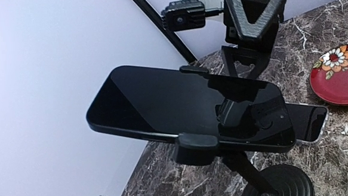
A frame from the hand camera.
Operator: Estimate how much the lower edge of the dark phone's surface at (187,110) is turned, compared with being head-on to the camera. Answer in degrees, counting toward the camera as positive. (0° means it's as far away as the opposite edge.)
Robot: 43
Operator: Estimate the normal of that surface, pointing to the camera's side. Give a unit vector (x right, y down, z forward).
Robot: x=0.03, y=-0.73, z=-0.69
